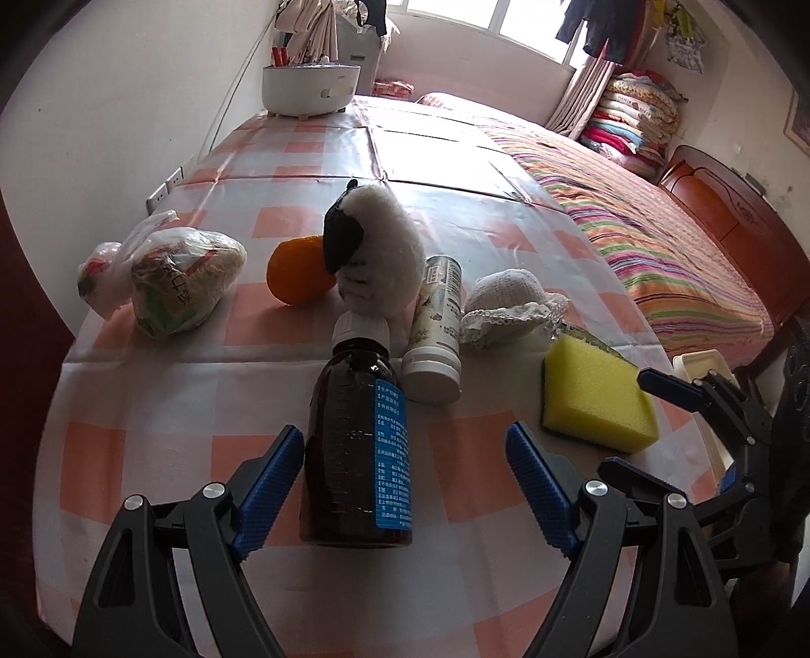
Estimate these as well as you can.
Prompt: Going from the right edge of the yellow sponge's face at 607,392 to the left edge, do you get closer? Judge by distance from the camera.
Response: Yes.

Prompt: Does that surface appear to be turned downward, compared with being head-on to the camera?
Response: No.

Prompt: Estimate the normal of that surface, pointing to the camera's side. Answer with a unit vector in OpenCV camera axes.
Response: (0.19, -0.61, -0.77)

